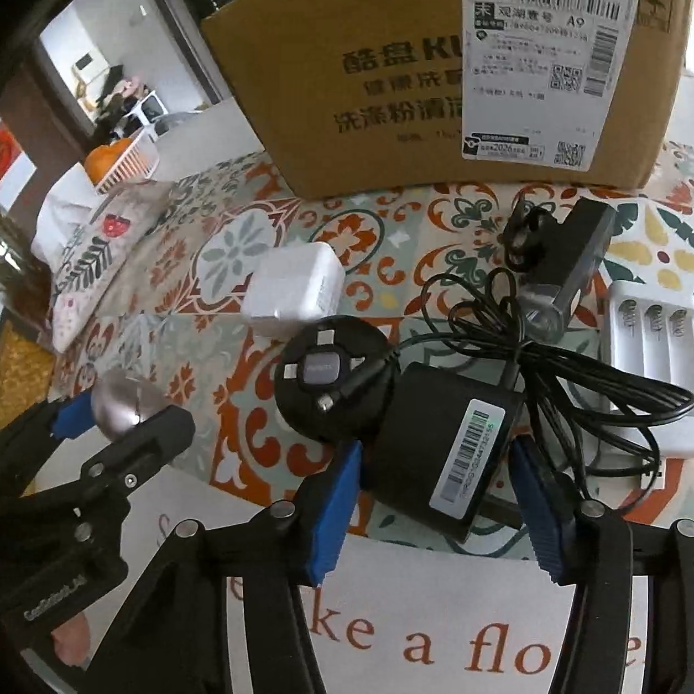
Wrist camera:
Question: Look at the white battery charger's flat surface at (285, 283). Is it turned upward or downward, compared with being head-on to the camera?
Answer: upward

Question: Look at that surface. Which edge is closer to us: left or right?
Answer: the right edge

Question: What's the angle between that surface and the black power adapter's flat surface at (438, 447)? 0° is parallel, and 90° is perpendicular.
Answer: 10°

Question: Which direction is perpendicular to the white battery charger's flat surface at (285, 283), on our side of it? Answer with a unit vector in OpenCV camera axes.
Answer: (-0.37, -0.36, -0.86)

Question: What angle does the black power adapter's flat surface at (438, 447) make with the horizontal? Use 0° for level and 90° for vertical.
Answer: 9°

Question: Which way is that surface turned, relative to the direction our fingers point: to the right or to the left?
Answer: to the left

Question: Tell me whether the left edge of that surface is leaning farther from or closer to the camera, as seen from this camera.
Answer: farther from the camera

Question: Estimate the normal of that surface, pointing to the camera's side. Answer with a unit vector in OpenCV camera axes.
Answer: (-0.52, -0.34, -0.78)

